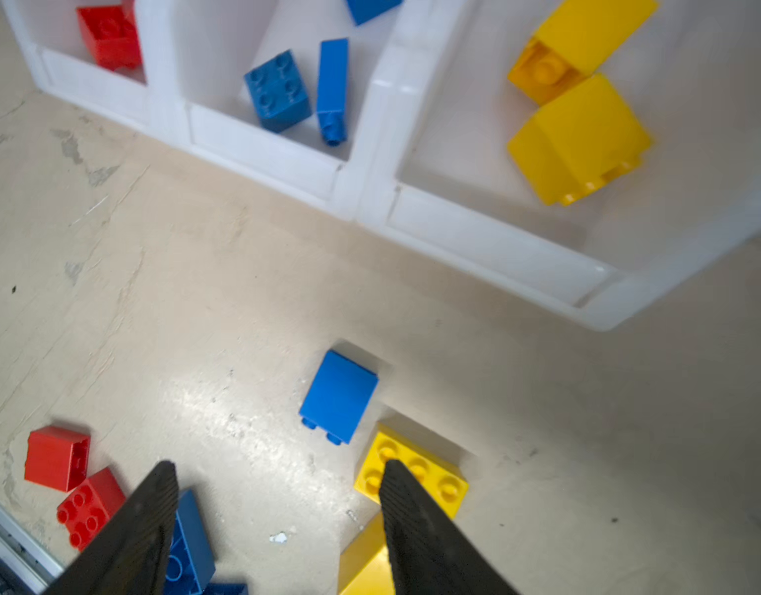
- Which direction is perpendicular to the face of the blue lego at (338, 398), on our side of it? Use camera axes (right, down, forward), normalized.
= [0.04, -0.04, -1.00]
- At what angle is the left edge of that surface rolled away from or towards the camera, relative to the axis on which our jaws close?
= away by 15 deg
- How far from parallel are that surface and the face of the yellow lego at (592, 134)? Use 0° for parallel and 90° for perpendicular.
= 1 deg
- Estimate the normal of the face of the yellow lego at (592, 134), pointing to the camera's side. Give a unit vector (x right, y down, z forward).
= [0.05, -0.03, -1.00]
